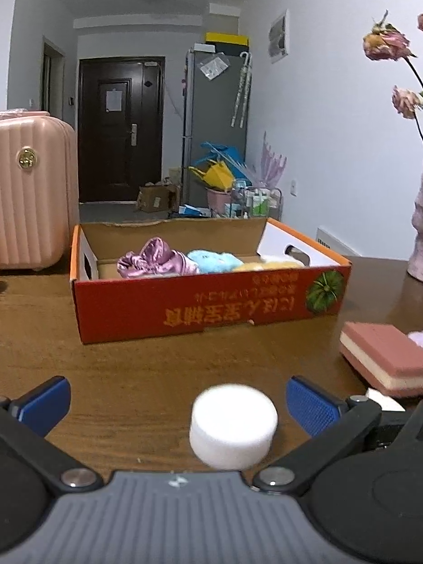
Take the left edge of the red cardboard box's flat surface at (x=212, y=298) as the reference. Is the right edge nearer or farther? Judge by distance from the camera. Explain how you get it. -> Normal (right, down, forward): (0.34, 0.45, -0.83)
Result: farther
